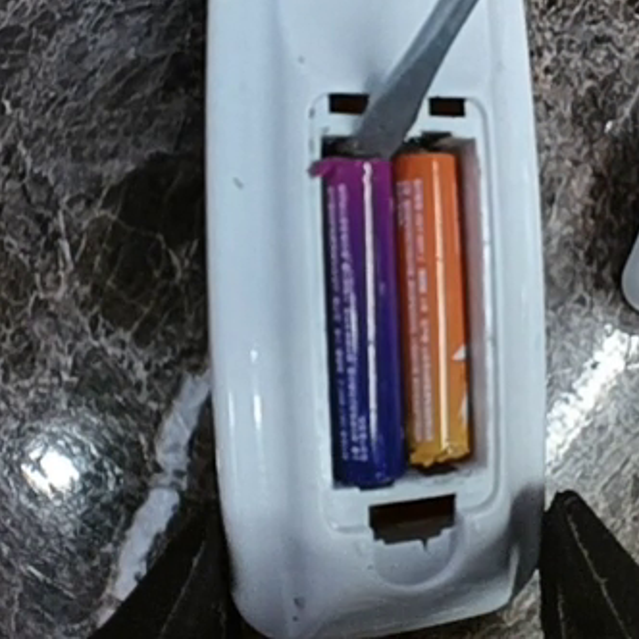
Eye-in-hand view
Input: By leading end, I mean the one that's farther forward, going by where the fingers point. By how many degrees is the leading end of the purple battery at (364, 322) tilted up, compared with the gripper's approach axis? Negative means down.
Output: 58
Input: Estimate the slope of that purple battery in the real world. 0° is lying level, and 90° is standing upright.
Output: 1 deg
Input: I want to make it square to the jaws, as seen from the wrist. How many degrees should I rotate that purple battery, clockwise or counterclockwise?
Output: turn it 1 deg clockwise
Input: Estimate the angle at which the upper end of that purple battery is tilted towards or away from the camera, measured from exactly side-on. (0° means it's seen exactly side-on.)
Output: 5 deg towards
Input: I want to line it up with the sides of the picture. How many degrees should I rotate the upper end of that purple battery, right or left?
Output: turn it 2 deg right
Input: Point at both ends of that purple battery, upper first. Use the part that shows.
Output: (357, 157) and (370, 487)
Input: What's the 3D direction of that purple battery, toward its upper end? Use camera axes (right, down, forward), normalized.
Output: [-0.04, -1.00, -0.07]
